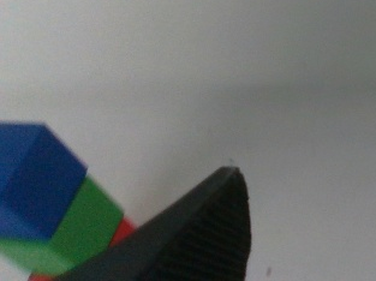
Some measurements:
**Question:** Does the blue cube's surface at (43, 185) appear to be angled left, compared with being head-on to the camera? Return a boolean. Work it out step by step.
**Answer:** Normal (right, down, forward): x=0.78, y=-0.04, z=-0.62
Result: False

